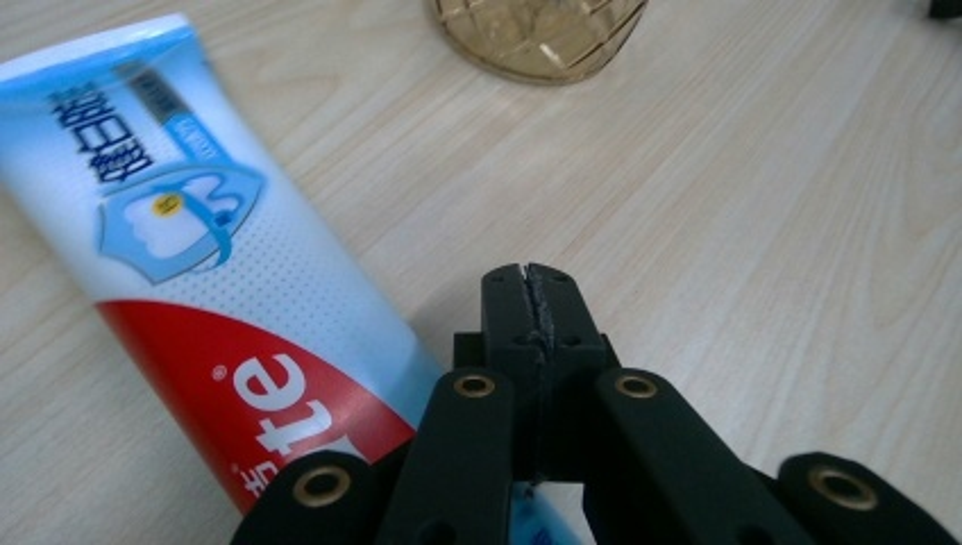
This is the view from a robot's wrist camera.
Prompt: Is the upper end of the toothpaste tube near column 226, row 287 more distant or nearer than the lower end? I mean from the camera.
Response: more distant

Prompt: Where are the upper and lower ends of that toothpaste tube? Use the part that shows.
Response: column 24, row 57 and column 380, row 462

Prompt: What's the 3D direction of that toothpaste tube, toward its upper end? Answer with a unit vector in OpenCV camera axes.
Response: [-0.70, -0.69, 0.18]

